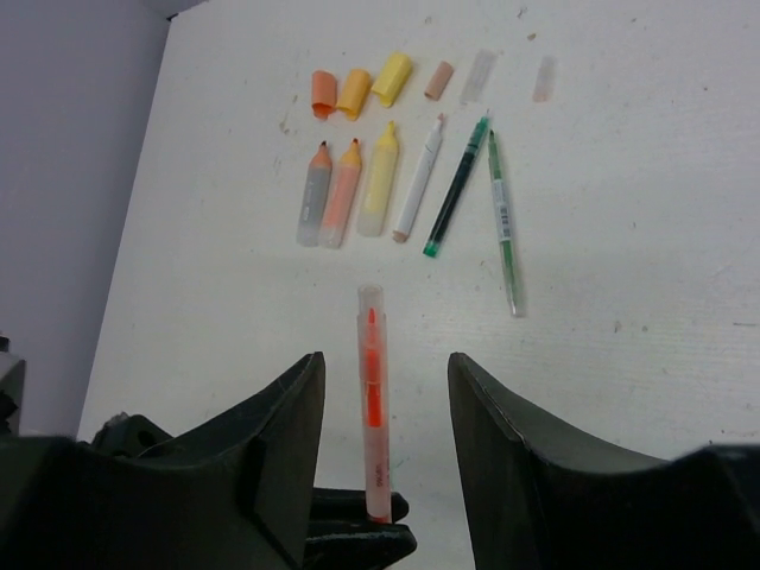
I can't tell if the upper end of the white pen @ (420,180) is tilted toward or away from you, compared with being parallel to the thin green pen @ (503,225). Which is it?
toward me

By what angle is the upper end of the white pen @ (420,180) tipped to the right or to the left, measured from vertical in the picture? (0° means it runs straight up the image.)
19 deg to the right

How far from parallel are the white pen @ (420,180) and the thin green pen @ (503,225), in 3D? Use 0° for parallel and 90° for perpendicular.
26 deg

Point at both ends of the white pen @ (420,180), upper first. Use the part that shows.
(442,114) and (398,242)

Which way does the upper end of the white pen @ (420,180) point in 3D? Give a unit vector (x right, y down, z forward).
[0.32, -0.95, 0.03]

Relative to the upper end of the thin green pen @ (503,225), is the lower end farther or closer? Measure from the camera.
closer

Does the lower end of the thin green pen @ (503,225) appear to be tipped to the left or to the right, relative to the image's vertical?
to the right

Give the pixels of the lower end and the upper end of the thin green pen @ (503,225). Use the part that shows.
(516,316) and (490,130)

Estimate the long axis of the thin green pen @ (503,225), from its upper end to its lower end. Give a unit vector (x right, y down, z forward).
[0.07, 0.97, -0.25]

